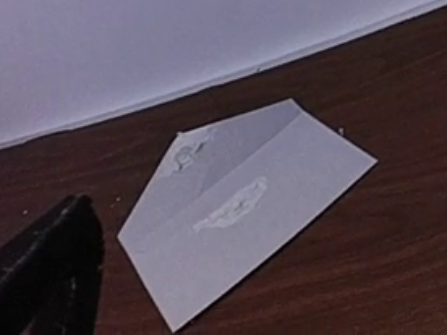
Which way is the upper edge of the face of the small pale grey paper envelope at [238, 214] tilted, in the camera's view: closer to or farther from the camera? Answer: farther
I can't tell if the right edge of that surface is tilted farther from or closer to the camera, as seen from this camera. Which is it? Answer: closer
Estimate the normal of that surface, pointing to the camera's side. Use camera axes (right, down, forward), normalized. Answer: [-0.46, -0.61, -0.65]
